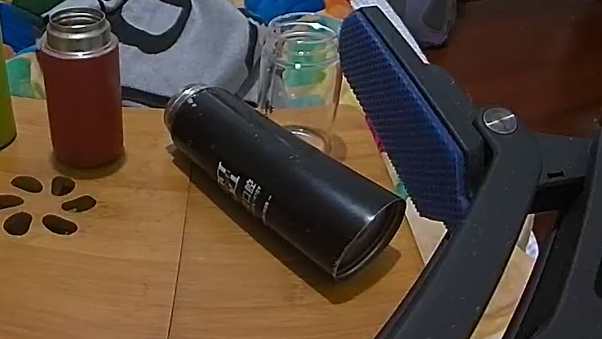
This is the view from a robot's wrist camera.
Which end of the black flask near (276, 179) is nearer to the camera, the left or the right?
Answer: The right end.
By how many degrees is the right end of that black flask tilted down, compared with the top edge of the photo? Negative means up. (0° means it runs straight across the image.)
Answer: 36
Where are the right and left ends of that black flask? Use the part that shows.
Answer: (382, 252) and (172, 99)
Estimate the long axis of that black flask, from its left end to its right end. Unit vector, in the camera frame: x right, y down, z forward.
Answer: (0.70, 0.50, -0.51)
